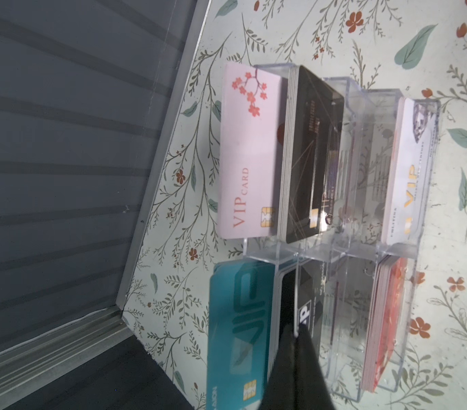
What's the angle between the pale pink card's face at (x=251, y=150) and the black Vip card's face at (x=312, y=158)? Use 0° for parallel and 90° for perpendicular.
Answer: 27°
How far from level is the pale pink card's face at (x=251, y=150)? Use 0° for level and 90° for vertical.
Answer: 49°
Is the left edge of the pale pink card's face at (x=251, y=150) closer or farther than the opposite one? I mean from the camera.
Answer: closer
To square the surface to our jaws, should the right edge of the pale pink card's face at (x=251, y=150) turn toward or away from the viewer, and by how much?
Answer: turn it toward the viewer by 23°
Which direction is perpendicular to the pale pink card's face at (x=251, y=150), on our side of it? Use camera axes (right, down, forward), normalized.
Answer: (0.16, 0.15, -0.97)
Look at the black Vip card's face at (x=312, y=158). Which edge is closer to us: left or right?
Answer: left
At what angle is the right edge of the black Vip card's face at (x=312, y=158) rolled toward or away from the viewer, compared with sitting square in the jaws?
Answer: away by 50°
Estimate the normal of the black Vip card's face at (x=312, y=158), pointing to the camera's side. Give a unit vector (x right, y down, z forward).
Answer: (0.59, 0.16, -0.79)
